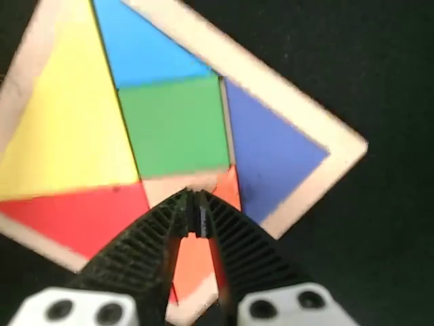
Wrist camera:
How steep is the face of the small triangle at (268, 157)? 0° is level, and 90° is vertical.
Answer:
2°
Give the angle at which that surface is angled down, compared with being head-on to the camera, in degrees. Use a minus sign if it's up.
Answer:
21
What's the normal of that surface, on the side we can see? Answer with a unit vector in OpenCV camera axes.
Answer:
x=-0.02, y=0.37, z=-0.93
